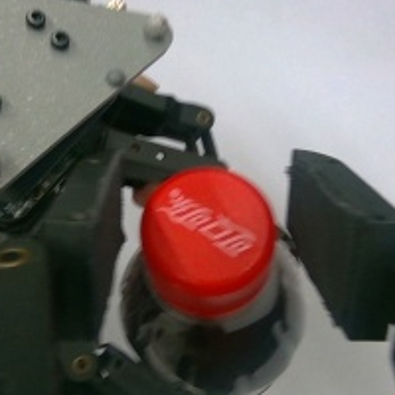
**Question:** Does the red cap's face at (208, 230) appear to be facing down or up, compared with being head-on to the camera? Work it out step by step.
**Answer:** Normal (right, down, forward): x=0.01, y=-0.49, z=-0.87
Result: up

